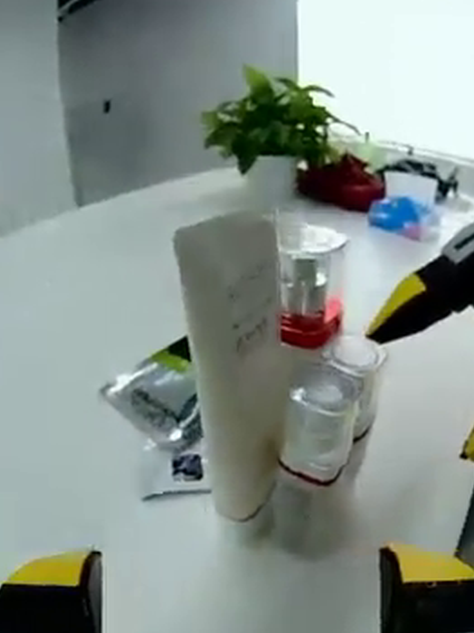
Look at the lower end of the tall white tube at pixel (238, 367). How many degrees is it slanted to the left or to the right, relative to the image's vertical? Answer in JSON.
{"direction": "right", "degrees": 4}
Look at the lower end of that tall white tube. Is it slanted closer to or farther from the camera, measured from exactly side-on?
Farther.
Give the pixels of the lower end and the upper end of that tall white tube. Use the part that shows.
(249, 519) and (227, 215)
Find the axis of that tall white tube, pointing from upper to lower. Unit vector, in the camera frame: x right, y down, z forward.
[0.06, 0.90, 0.44]
